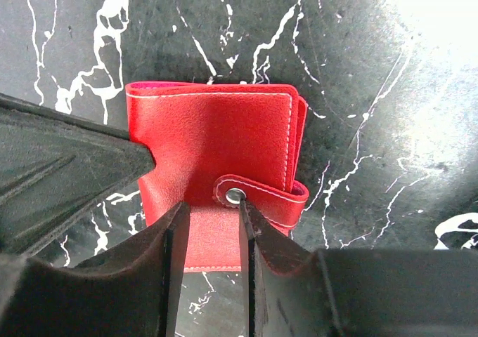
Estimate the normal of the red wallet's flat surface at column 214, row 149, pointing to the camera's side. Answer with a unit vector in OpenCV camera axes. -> [-0.08, 0.43, -0.90]
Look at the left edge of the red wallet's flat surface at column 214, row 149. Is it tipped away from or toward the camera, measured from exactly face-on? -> away
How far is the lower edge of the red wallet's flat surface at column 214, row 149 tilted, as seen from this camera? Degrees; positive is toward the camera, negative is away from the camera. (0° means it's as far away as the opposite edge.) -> -22
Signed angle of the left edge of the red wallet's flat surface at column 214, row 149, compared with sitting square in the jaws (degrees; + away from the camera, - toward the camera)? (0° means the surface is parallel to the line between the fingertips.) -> 7
